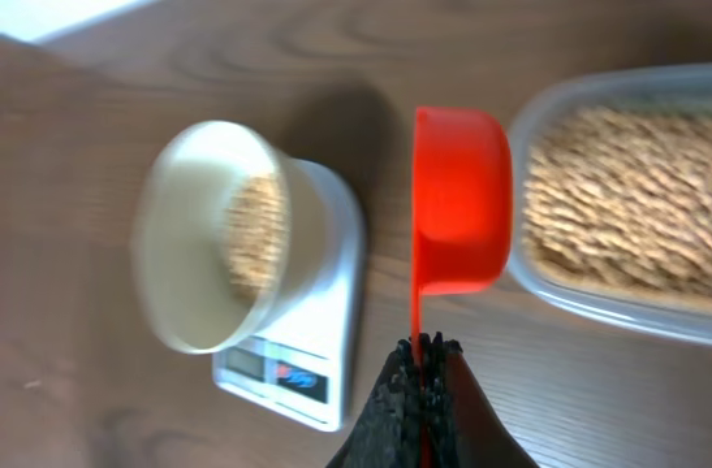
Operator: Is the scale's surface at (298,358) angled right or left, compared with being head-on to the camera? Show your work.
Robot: Normal (right, down, forward): x=-0.61, y=-0.02, z=-0.79
Result: left
